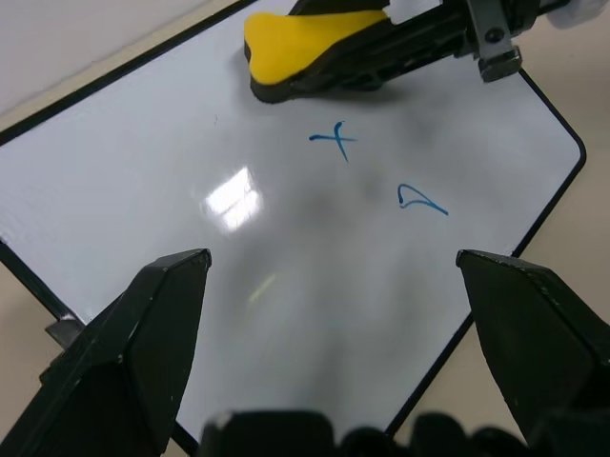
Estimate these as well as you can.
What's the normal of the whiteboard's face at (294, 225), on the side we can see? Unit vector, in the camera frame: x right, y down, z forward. x=0.32, y=-0.19, z=-0.93
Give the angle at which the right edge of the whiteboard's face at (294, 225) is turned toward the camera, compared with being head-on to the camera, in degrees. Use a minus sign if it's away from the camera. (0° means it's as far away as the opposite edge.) -17
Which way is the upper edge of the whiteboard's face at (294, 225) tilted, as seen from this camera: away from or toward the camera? Away
